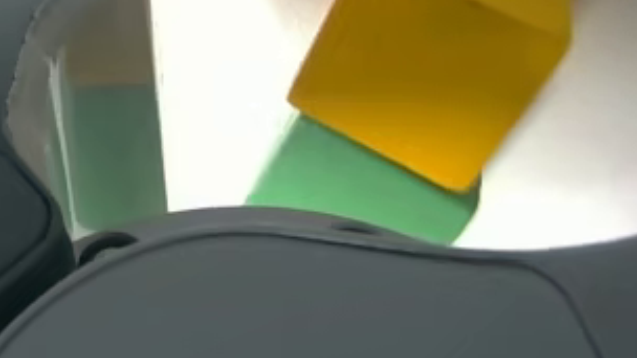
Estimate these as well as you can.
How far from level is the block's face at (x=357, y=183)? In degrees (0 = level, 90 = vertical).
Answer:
3°
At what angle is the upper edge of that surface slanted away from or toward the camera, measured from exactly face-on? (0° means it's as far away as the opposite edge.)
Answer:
36° toward the camera
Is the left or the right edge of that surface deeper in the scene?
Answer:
the left edge
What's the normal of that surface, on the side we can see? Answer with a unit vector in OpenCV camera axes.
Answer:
[-0.25, 0.57, -0.78]
